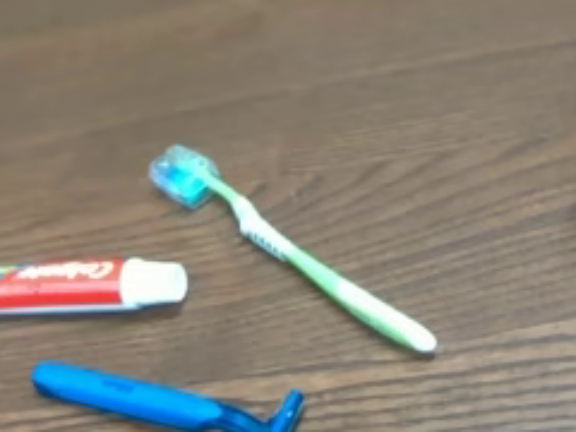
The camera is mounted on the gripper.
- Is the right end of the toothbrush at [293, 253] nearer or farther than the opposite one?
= Nearer.
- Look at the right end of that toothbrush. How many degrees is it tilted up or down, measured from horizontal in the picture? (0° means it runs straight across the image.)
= Down by 37 deg.
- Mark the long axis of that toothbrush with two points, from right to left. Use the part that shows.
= [430, 356] and [161, 152]
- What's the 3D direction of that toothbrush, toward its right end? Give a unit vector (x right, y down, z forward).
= (0.59, 0.42, -0.69)
